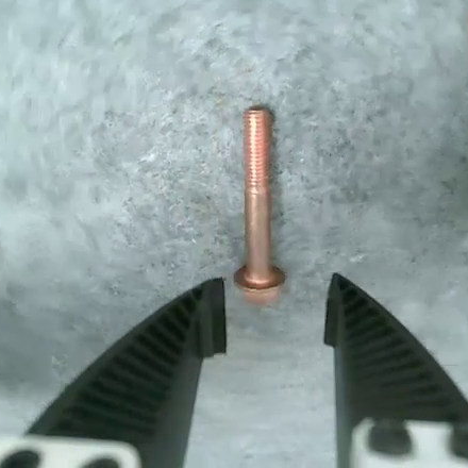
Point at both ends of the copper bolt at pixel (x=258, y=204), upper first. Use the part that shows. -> (x=257, y=105) and (x=259, y=302)
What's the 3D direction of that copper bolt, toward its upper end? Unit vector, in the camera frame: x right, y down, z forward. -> x=-0.03, y=-0.90, z=-0.43
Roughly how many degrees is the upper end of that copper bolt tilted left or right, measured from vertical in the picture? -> left by 1°
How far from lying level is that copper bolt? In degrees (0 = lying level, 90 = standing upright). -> 3°
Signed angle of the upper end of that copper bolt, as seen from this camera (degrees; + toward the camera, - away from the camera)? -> 23
